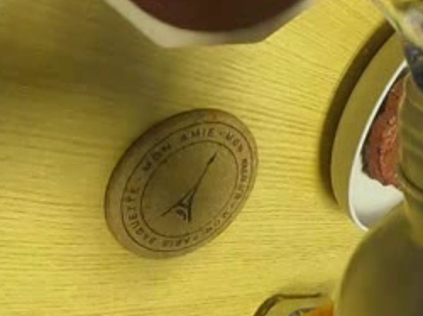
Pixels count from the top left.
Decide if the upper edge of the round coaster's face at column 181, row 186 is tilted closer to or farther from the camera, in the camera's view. closer
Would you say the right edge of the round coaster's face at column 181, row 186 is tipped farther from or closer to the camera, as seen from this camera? farther
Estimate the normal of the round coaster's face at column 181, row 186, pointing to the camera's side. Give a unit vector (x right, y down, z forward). [0.52, 0.47, -0.71]
